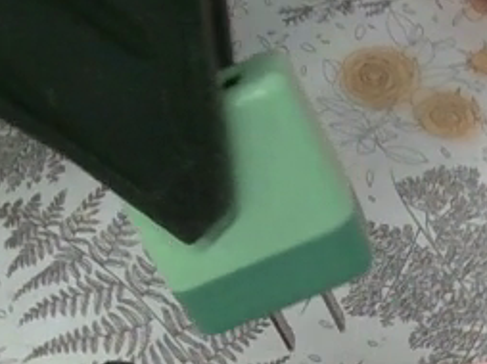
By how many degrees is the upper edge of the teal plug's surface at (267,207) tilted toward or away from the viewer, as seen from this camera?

16° toward

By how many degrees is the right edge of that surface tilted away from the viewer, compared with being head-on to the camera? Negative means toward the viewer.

-1

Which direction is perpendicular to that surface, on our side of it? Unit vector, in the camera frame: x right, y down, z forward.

x=-0.04, y=0.25, z=-0.97

